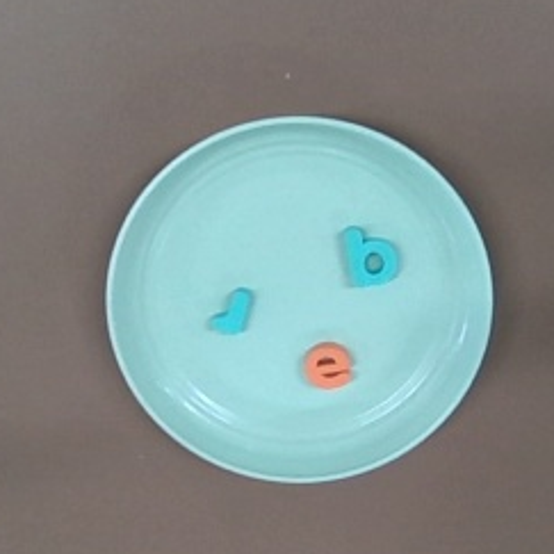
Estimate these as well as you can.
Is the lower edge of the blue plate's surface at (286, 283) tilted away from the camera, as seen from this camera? yes
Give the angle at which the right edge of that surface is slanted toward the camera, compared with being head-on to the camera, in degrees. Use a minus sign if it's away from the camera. 2
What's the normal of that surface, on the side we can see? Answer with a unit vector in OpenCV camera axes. (-0.05, 0.29, -0.96)
